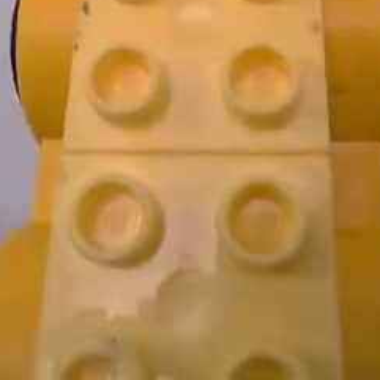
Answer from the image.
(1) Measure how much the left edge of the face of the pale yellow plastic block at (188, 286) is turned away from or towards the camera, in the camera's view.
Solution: 6 deg away
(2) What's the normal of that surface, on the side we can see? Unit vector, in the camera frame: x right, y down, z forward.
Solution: (-0.10, -0.17, -0.98)
